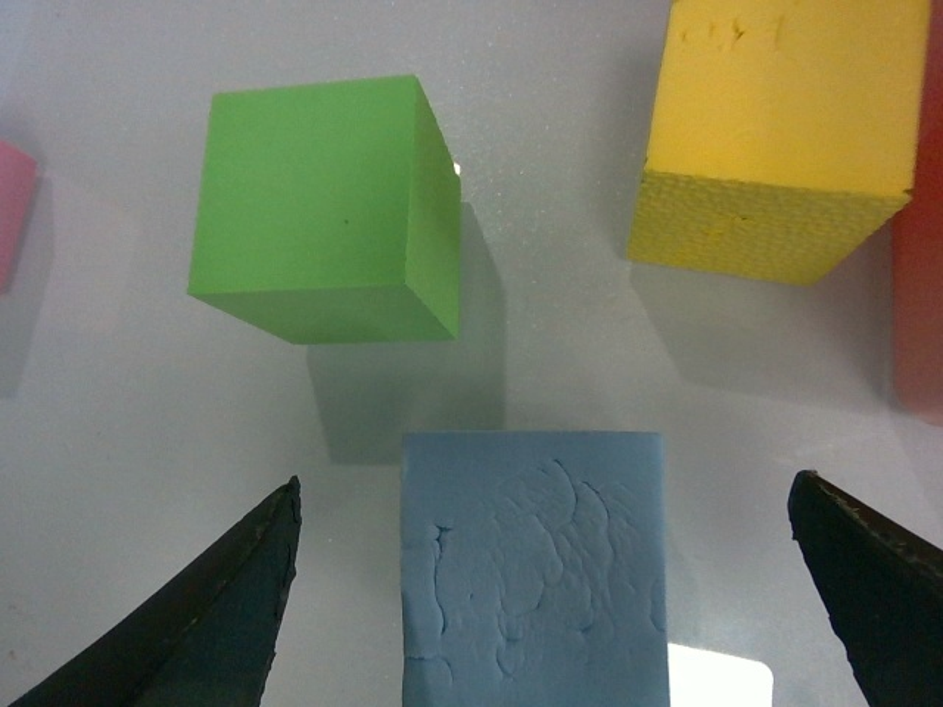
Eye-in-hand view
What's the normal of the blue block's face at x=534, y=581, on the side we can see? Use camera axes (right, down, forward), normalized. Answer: (-0.12, -0.21, -0.97)
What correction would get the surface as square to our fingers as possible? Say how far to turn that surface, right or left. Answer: Turn it right by 10 degrees.
